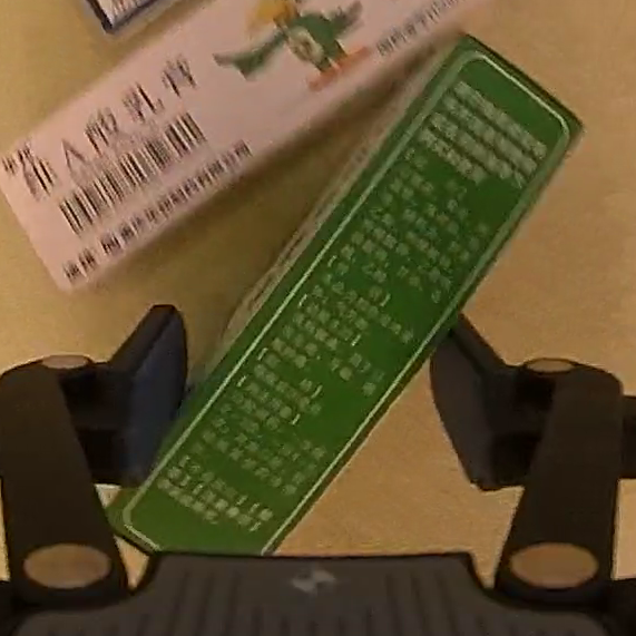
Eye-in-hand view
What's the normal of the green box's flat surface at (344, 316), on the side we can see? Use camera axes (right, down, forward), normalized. x=0.08, y=0.15, z=-0.99
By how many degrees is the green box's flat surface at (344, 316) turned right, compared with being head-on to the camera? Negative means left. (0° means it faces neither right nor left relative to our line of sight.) 6
